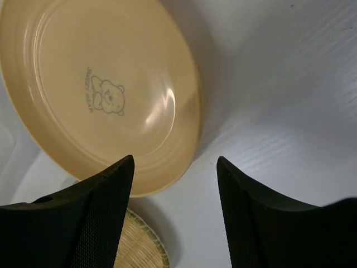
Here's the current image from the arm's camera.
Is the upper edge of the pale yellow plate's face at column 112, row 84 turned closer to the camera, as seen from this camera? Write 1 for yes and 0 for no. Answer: 1
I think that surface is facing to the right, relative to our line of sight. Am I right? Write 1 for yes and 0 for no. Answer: 0
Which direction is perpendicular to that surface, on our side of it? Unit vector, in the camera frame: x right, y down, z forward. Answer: x=-0.37, y=0.43, z=-0.82
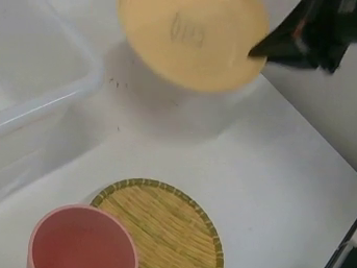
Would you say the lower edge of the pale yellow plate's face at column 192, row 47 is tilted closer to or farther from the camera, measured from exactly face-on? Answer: closer
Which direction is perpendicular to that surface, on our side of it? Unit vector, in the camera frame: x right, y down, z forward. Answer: x=0.32, y=-0.35, z=-0.88
